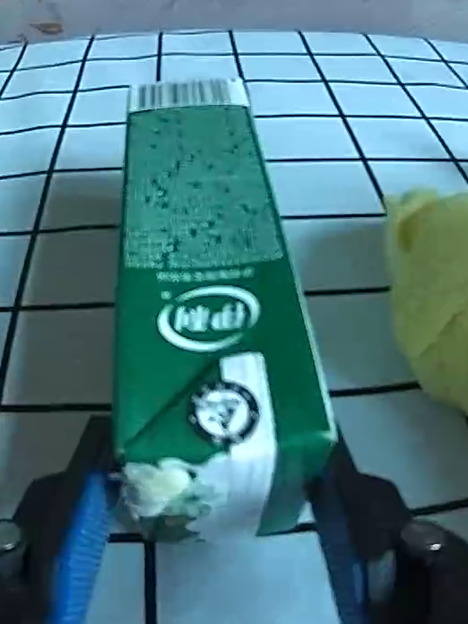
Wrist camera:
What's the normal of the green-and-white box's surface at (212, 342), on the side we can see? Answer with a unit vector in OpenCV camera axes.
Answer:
[-0.01, -0.58, -0.82]
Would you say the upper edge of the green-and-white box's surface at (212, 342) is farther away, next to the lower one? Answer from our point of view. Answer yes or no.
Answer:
yes
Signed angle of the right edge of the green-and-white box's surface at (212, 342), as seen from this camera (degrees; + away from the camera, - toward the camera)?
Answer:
-3
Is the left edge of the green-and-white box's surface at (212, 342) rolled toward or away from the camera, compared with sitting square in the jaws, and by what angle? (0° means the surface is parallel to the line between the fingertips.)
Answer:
4 degrees away
